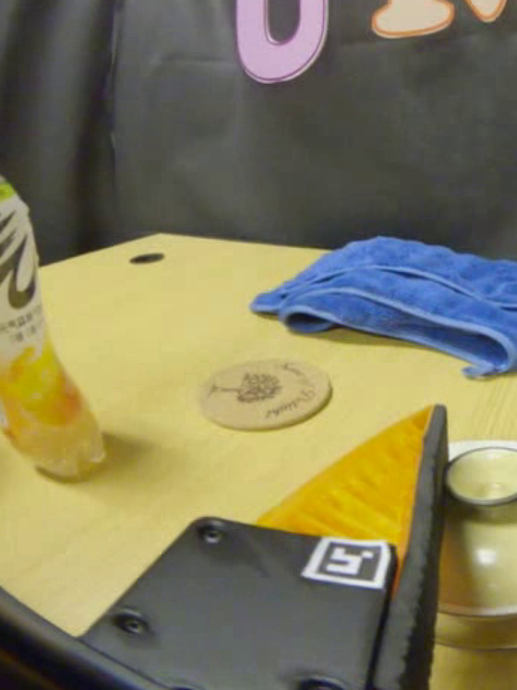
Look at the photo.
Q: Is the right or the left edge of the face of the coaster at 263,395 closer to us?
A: right
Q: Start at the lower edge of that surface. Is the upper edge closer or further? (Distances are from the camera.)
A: further
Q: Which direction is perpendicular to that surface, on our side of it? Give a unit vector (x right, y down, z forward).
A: (-0.17, -0.89, -0.43)
